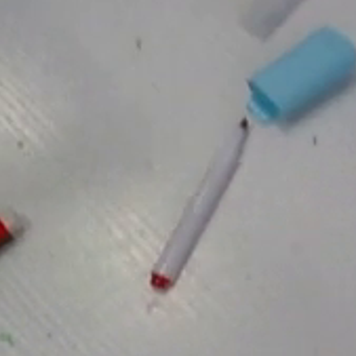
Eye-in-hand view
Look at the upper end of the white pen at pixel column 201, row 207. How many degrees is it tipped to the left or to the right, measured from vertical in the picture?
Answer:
29 deg right
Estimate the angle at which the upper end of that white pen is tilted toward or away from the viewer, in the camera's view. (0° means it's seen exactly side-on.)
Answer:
19 deg away
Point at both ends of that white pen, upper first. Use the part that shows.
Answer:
column 248, row 120 and column 156, row 289
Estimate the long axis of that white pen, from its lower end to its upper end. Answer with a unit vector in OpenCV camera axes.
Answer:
[0.41, -0.85, 0.34]
